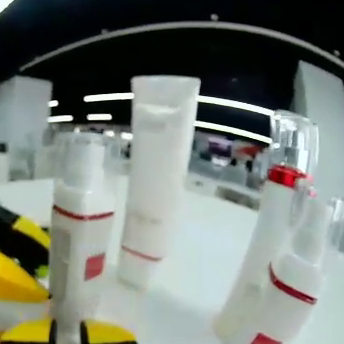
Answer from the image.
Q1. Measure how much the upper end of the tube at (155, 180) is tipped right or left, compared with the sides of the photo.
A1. Right by 9 degrees.

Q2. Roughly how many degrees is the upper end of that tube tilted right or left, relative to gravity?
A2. 0 degrees.

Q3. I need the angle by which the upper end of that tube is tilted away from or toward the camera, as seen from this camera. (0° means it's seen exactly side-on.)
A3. Toward by 4 degrees.

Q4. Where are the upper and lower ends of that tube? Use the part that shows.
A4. (165, 72) and (132, 286)

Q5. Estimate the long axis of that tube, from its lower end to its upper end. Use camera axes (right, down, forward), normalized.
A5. x=0.18, y=-0.98, z=0.00

